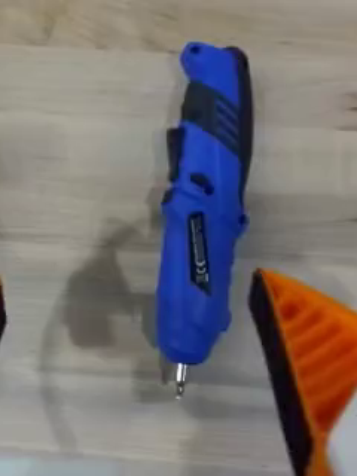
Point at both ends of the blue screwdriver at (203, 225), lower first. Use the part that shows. (182, 397) and (225, 44)
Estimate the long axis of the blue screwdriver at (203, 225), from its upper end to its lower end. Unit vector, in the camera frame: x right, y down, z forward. x=-0.12, y=0.99, z=-0.08
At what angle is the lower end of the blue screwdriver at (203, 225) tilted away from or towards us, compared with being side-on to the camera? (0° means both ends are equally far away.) Towards by 7°
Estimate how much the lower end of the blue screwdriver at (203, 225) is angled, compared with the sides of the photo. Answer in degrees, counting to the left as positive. 7
